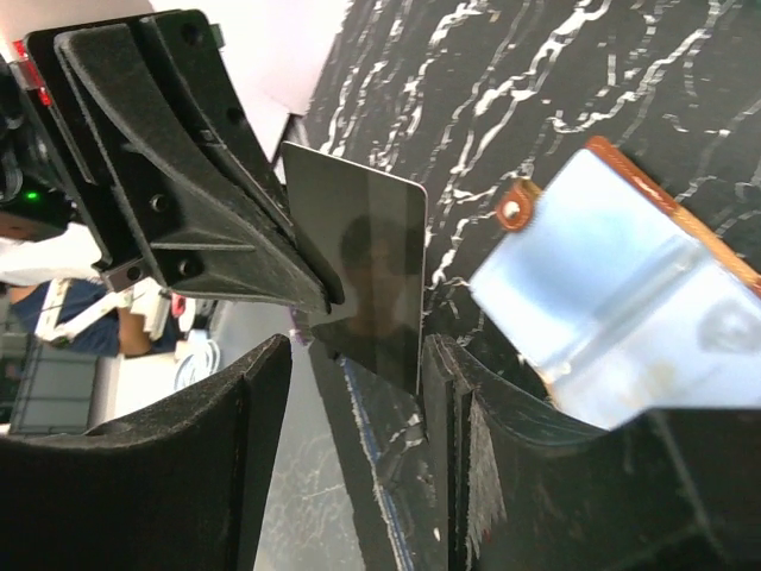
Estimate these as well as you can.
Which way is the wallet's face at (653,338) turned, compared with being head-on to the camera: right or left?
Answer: left
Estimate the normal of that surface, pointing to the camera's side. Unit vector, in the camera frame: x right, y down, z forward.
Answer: (-0.85, -0.16, -0.50)
